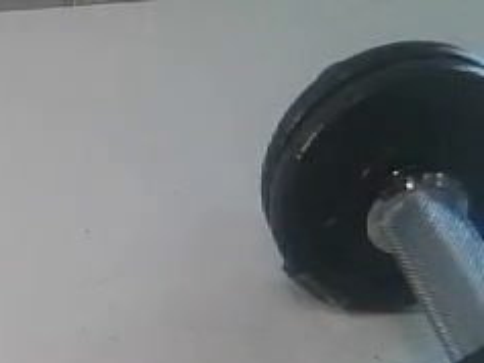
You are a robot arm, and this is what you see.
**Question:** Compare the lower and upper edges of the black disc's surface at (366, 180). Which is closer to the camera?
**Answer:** The upper edge

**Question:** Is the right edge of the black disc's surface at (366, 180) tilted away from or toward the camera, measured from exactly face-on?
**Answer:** Away

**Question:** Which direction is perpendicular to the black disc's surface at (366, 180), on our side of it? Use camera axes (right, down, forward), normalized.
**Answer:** (0.23, 0.22, -0.95)

